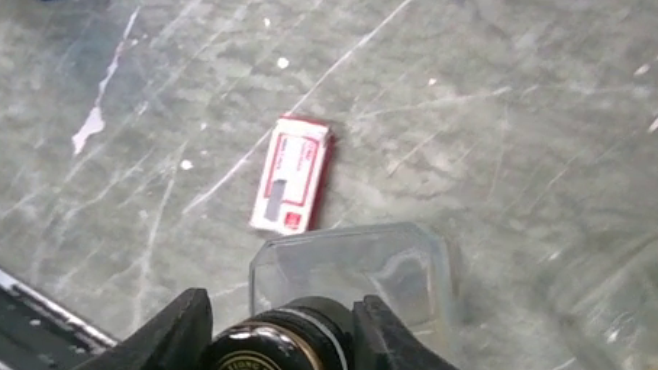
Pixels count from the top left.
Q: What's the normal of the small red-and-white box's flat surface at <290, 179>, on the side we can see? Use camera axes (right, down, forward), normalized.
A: x=-0.23, y=-0.06, z=-0.97
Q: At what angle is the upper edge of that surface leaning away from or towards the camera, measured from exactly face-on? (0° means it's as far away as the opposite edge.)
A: 4° away
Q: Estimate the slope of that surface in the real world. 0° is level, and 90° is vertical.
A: 0°
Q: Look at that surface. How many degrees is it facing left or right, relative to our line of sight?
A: 17° left
